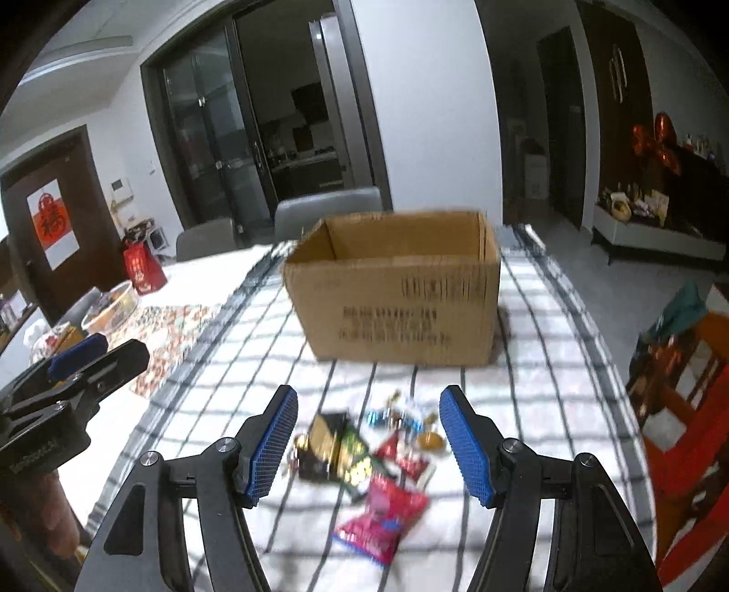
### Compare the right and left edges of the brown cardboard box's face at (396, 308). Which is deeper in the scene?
left

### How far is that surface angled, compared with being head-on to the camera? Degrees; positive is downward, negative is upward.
40

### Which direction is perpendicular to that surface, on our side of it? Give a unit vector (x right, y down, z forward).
(-0.26, 0.60, -0.76)

